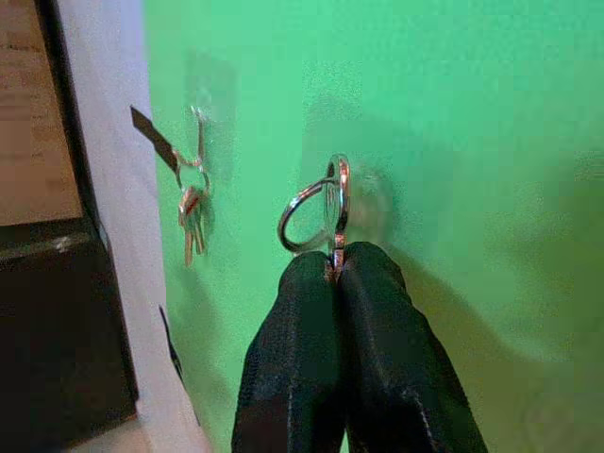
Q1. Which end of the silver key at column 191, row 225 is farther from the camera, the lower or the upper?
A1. Lower

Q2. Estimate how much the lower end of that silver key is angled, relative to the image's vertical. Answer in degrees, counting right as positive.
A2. 4

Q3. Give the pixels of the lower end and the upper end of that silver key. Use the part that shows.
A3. column 194, row 265 and column 189, row 186

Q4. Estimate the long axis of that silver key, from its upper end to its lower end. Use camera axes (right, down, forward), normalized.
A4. (-0.15, 0.70, 0.70)

